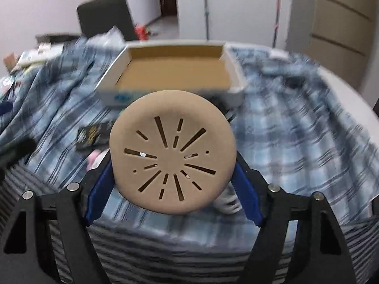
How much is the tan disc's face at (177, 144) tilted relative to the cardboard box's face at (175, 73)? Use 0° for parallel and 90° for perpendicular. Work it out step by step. Normal (right, down, forward): x=0.05, y=0.16, z=-0.99
Other normal: x=0.00, y=-0.59, z=-0.81
Result: 46 degrees
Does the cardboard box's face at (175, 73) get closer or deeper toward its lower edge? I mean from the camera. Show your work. Normal (right, down, forward): x=0.00, y=-0.59, z=-0.81
Result: closer
